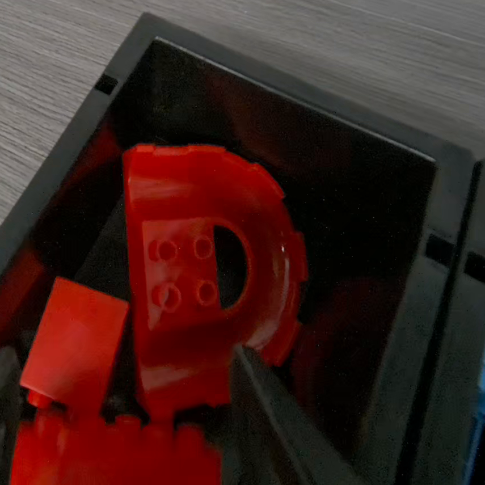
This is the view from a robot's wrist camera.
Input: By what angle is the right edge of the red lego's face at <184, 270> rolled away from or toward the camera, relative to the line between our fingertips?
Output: 8° away from the camera
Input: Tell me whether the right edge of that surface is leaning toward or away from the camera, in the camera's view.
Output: away from the camera
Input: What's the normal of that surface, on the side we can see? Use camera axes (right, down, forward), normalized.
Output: (0.40, -0.12, -0.91)
